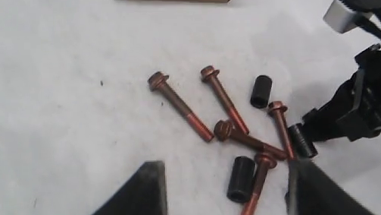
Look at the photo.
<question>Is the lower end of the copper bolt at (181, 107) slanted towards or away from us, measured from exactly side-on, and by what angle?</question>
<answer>Towards by 5 degrees</answer>
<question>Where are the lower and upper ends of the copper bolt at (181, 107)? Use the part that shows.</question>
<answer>(211, 139) and (152, 75)</answer>
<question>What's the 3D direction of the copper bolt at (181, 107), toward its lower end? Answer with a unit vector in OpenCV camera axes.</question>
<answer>[0.68, 0.73, -0.08]</answer>
